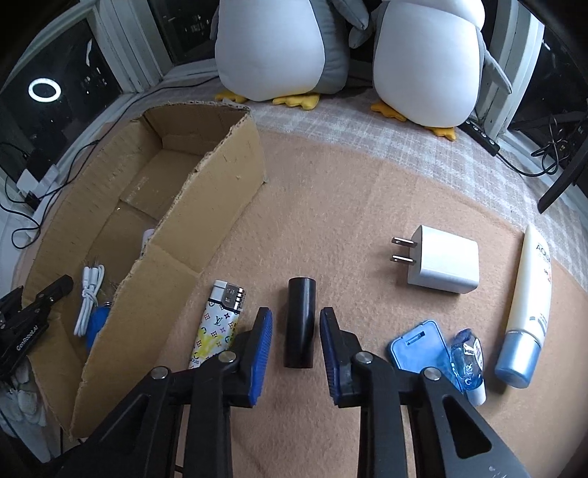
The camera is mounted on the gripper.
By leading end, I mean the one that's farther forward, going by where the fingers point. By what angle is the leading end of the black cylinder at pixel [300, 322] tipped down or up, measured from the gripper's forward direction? 57° up
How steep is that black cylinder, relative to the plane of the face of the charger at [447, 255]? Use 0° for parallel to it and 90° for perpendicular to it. 3°
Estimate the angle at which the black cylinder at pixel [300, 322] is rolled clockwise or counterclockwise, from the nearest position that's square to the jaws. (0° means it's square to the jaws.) 1° clockwise
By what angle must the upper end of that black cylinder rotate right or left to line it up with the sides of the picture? Turn it 1° left
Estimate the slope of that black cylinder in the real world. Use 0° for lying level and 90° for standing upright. 5°
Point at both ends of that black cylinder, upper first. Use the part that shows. [301, 277] and [299, 368]
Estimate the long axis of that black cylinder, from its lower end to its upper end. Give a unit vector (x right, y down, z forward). (0.02, -0.92, 0.38)
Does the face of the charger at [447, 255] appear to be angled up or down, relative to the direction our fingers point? Up
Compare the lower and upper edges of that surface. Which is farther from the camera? Upper
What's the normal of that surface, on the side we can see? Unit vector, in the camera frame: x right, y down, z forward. (-0.09, -0.43, -0.90)
